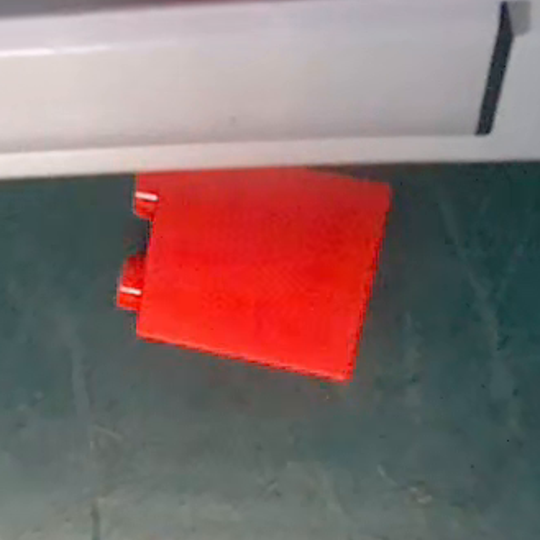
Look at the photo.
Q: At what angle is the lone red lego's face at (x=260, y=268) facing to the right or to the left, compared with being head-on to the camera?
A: left by 2 degrees
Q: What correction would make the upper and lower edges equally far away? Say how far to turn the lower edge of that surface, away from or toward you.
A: turn it toward me by 4 degrees
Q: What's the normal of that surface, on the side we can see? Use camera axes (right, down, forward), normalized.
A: [-0.02, 0.07, -1.00]
